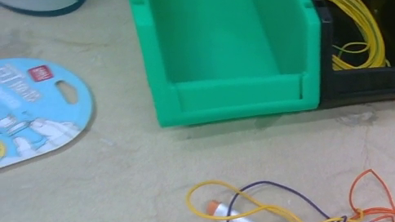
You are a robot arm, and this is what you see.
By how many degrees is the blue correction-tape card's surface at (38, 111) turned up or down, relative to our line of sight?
35 degrees up
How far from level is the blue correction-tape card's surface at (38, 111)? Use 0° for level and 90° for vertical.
1 degree
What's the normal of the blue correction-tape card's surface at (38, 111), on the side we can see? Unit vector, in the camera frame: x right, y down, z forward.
x=-0.01, y=-0.57, z=-0.82
